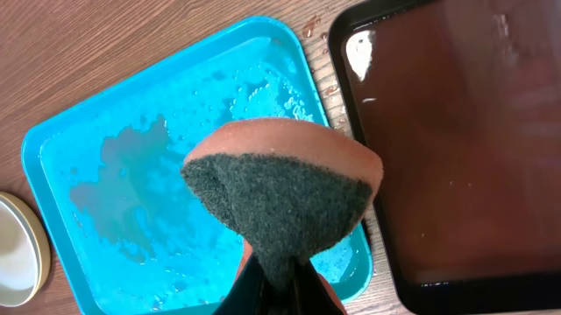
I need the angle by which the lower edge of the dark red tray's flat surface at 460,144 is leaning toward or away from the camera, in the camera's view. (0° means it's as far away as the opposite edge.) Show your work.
Normal (right, down, forward): [-0.27, 0.14, -0.95]
Result: away by 6 deg
